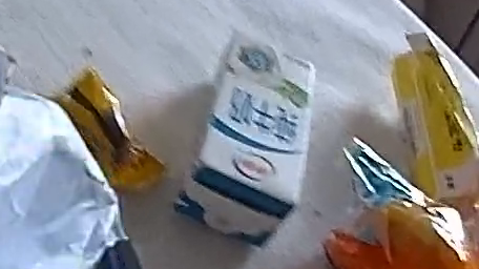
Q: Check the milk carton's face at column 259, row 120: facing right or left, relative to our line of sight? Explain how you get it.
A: Normal (right, down, forward): (0.40, -0.64, -0.66)
Result: right
